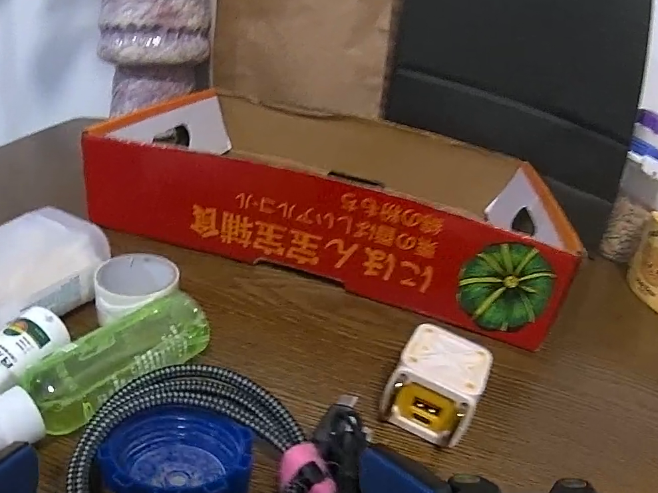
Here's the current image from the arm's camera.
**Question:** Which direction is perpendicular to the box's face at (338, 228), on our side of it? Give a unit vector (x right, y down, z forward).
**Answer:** [-0.22, 0.43, -0.87]

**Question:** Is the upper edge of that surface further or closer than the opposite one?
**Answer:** closer

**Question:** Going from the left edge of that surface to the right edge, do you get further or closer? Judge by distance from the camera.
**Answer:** closer

